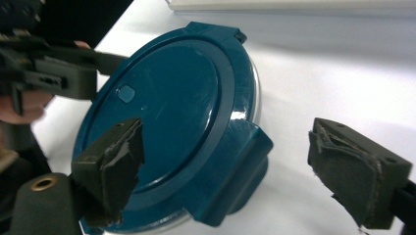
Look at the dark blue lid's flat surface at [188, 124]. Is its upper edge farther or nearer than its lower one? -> Farther
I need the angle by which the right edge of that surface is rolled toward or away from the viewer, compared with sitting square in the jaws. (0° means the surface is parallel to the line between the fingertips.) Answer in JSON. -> {"direction": "toward", "degrees": 29}
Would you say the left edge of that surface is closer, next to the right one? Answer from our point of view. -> Nope
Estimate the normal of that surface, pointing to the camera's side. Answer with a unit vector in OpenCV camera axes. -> [-0.48, -0.42, -0.77]
